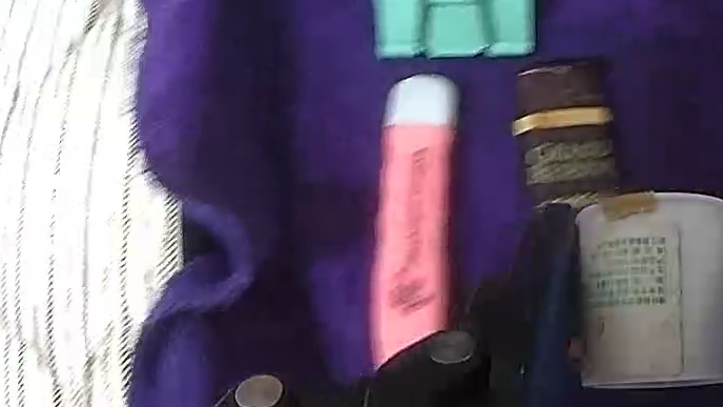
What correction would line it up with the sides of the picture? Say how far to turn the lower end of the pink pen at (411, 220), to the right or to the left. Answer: Turn it to the right by 3°.
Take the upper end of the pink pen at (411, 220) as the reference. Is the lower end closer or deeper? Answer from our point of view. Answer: Closer.
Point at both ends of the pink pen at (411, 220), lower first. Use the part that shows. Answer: (407, 367) and (424, 74)
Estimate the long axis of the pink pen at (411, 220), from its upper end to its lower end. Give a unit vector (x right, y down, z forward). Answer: x=-0.11, y=0.95, z=-0.28
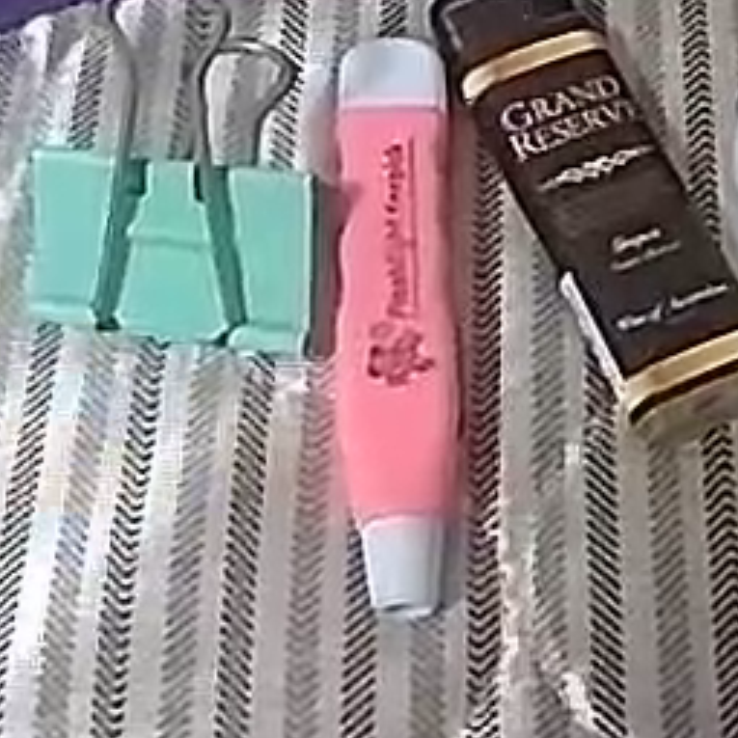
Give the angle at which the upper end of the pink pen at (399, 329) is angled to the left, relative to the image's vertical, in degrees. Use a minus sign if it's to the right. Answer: 3
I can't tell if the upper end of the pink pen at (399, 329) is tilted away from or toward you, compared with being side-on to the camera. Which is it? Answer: Away from me.
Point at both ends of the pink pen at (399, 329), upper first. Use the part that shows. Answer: (386, 36) and (415, 620)
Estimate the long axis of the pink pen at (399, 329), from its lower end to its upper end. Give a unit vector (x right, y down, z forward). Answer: x=-0.03, y=-0.92, z=0.40
